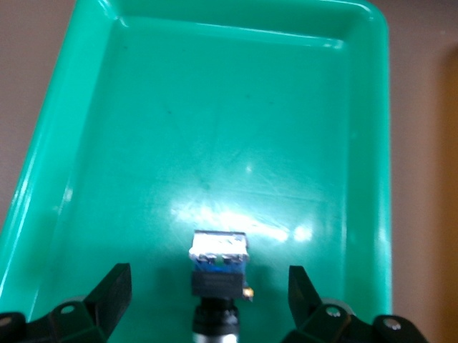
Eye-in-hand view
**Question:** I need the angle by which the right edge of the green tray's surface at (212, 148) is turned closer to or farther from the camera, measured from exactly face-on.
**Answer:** 3° closer

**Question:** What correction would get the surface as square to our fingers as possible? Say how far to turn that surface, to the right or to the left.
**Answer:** 0°

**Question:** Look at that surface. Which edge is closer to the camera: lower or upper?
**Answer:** lower

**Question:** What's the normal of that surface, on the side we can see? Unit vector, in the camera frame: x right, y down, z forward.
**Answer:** [0.00, -0.25, -0.97]

